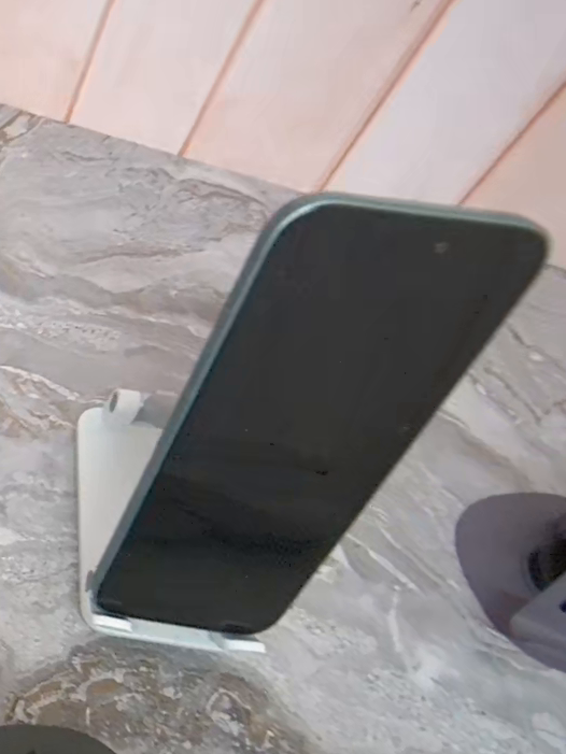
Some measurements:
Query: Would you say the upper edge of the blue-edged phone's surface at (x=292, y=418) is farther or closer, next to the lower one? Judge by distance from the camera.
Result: Closer.
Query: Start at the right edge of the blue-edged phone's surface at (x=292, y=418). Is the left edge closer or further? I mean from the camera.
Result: Closer.
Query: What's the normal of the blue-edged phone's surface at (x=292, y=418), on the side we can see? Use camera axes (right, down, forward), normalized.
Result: (0.33, 0.49, -0.81)
